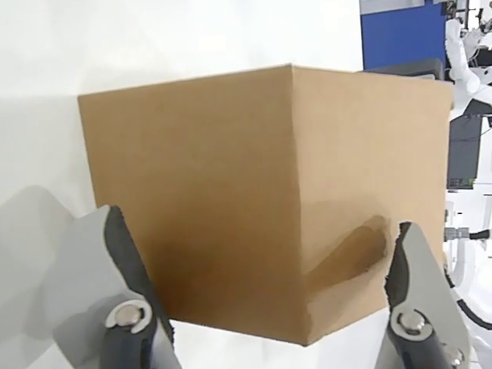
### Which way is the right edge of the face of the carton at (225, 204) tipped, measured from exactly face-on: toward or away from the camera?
Toward

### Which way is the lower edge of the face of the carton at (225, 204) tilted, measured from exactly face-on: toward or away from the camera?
Away

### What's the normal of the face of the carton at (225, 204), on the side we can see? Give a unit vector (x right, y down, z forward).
x=-0.50, y=0.19, z=-0.85

